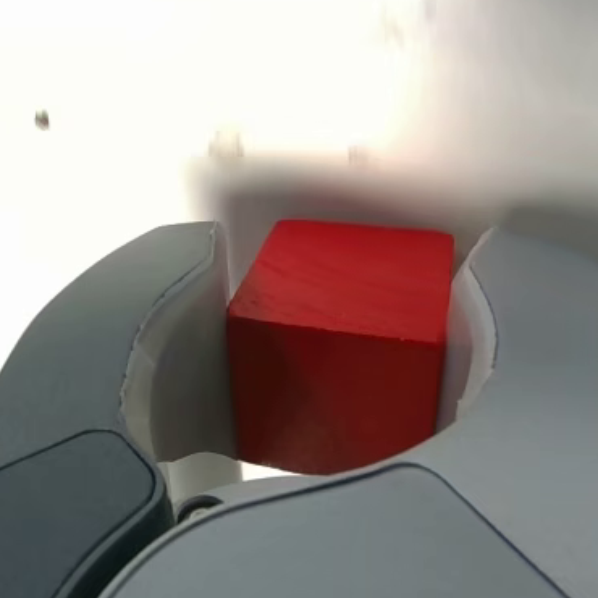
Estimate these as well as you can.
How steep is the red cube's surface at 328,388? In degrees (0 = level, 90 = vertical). 7 deg
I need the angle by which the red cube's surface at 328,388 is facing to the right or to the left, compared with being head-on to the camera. 12 deg to the left
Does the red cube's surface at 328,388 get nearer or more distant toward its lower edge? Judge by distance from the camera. more distant
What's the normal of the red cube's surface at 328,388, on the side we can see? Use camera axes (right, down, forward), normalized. (-0.21, 0.46, -0.86)
